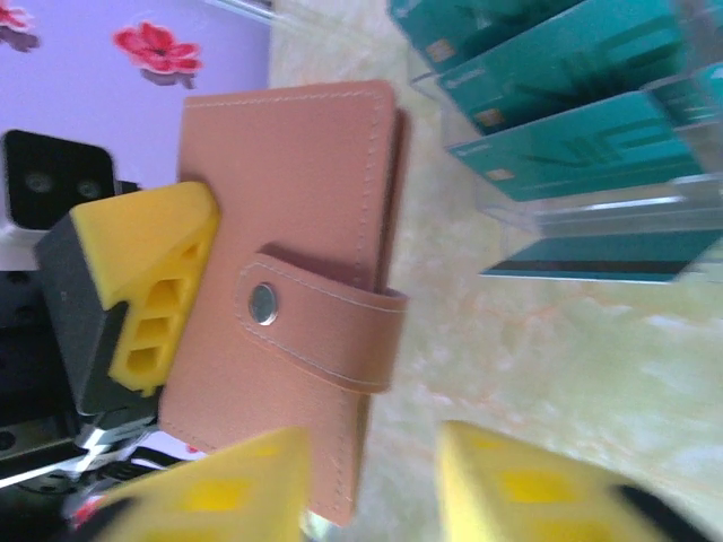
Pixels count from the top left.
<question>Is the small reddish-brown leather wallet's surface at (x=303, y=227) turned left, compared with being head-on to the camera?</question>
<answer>Yes.</answer>
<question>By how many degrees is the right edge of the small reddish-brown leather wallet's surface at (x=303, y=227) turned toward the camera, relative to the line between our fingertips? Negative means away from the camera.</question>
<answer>33</answer>
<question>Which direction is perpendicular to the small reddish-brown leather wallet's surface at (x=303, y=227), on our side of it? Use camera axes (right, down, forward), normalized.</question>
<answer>(-0.56, 0.03, -0.83)</answer>
